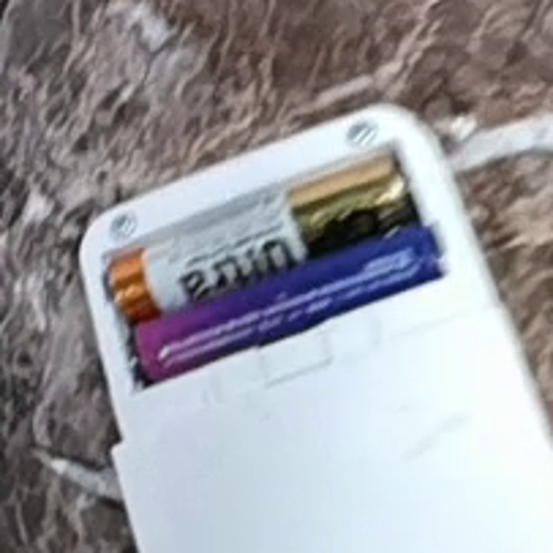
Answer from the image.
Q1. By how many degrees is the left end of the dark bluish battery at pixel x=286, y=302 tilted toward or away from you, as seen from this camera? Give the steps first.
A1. Ends: left x=136, y=361; right x=437, y=247
Axis, right to left (right, down, forward): x=-0.93, y=0.35, z=0.14
Result: away by 8°

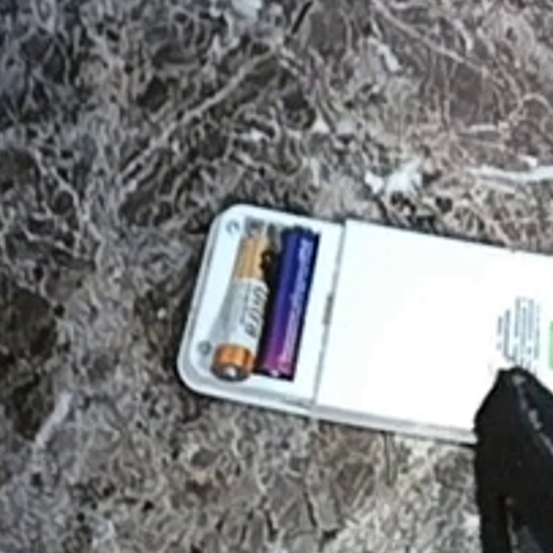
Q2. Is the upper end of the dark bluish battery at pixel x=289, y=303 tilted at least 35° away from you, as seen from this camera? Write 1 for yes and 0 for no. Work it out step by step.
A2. Ends: upper x=302, y=229; lower x=275, y=378
Axis, lower to upper (right, down, forward): x=0.16, y=-0.91, z=0.37
Result: 0

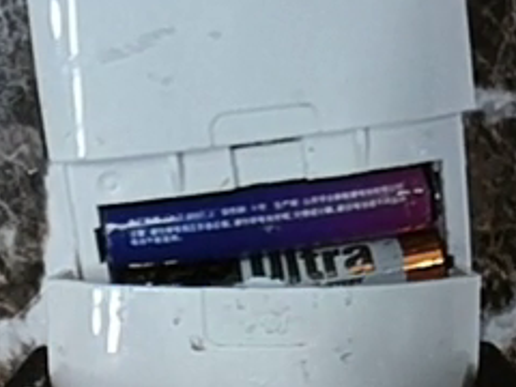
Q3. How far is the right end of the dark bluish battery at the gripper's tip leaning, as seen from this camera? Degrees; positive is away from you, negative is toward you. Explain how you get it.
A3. Ends: right x=433, y=193; left x=102, y=242
Axis, left to right (right, down, forward): x=0.99, y=-0.15, z=0.03
Result: 2

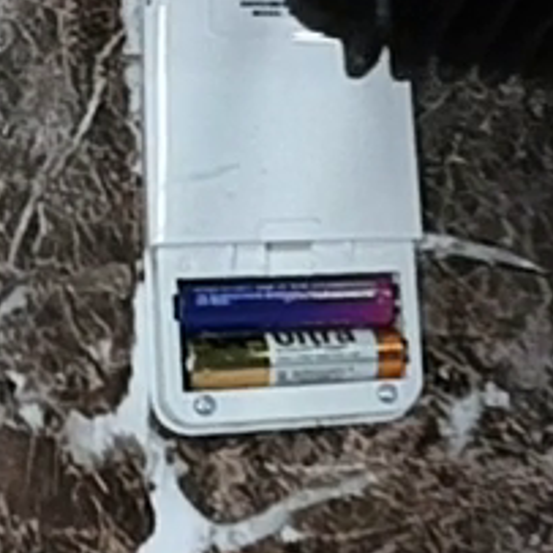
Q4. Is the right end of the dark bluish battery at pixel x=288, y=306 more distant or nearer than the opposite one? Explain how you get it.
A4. Ends: right x=399, y=302; left x=178, y=309
Axis, left to right (right, down, forward): x=0.98, y=-0.02, z=0.22
Result: more distant

